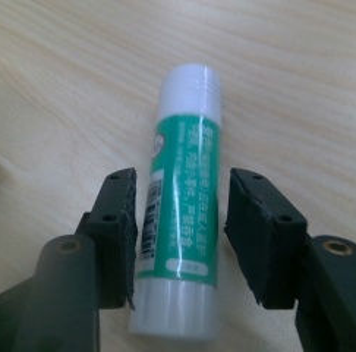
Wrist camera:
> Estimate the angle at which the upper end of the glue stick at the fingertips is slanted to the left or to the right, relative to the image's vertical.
to the right by 3°
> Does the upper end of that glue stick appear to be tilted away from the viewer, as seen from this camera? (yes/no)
yes
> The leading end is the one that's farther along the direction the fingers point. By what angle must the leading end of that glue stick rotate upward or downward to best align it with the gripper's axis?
turn it downward by 46°
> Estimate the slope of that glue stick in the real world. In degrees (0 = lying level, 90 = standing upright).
1°
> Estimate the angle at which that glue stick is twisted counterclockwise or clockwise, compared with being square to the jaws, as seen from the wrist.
clockwise by 7°
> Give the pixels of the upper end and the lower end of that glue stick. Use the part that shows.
(190, 64) and (175, 338)
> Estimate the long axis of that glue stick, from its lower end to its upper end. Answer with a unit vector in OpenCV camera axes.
(0.06, -0.88, 0.46)
